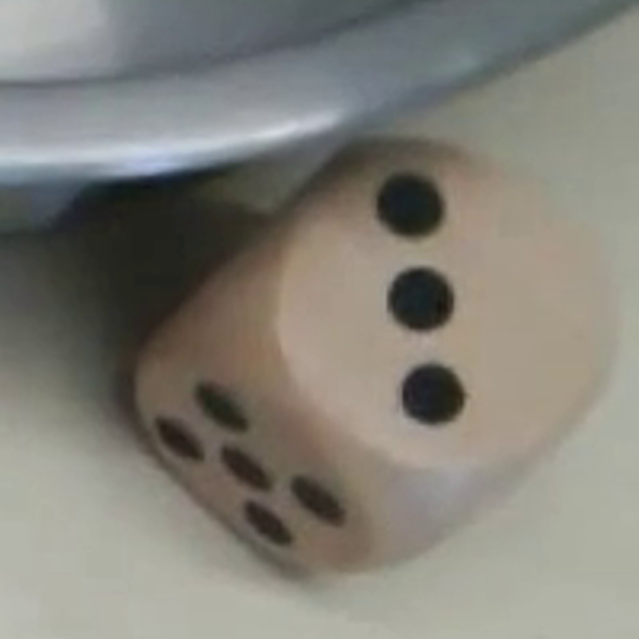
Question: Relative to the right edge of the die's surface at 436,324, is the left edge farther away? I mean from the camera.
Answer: no

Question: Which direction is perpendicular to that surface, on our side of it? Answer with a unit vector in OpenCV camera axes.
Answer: [0.37, -0.27, -0.89]

